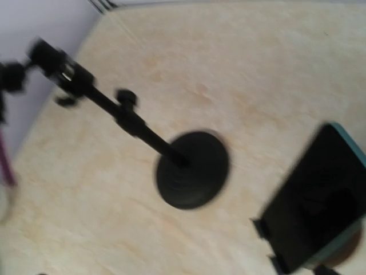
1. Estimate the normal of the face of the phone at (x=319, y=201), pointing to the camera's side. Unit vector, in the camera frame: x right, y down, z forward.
(-0.97, 0.08, -0.23)
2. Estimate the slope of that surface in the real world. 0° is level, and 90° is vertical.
53°
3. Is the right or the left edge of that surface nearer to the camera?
right
